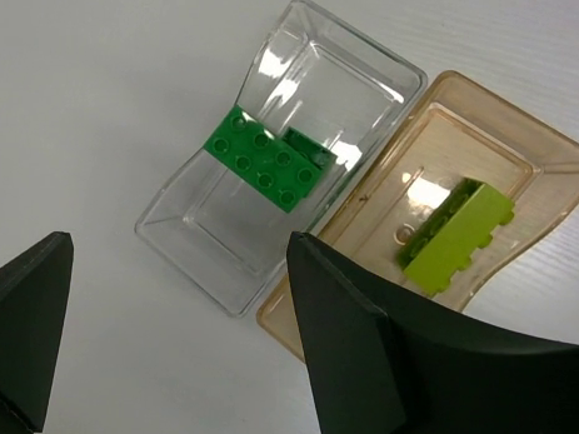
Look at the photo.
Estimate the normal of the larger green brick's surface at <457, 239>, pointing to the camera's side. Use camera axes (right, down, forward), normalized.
x=-0.16, y=0.10, z=-0.98

